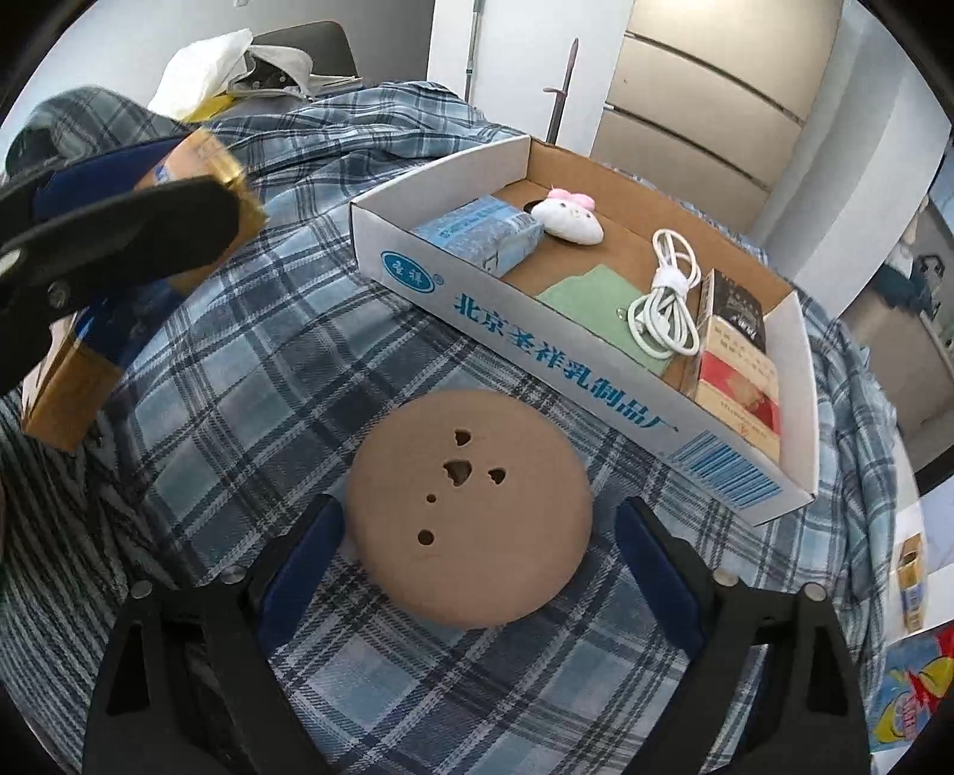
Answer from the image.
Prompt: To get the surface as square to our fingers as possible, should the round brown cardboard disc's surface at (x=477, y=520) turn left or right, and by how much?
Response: Turn it 4 deg left

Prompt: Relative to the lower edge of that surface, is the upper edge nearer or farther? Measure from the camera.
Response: Farther

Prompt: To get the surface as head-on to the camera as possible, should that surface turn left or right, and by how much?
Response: Turn it 3 deg left

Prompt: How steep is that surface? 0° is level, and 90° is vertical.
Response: 5 deg

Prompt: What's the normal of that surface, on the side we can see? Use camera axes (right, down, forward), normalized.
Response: x=0.05, y=-0.53, z=-0.84

